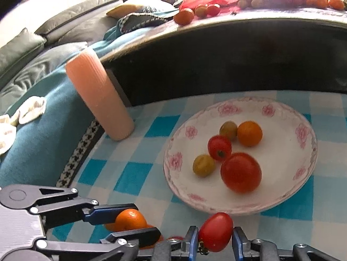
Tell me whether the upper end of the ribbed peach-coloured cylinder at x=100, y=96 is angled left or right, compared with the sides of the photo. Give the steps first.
Ends: upper x=75, y=55; lower x=127, y=136
Result: Left
